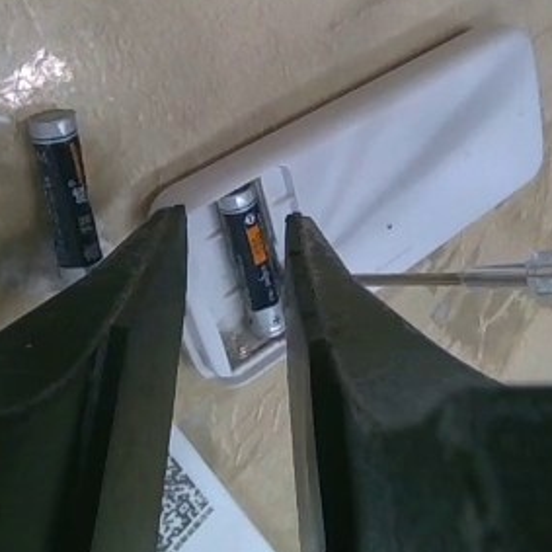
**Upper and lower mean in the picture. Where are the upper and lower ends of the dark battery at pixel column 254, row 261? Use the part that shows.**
column 235, row 188 and column 273, row 337

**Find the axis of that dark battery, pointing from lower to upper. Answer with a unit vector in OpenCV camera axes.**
x=-0.20, y=-0.80, z=-0.57

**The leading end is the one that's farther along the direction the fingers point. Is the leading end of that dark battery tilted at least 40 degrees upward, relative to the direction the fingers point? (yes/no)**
Yes

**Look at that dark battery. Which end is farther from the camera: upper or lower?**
Lower

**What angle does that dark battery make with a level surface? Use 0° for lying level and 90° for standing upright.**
2 degrees

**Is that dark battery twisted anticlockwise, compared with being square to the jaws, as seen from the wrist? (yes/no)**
Yes

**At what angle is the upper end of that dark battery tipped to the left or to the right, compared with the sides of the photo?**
14 degrees left

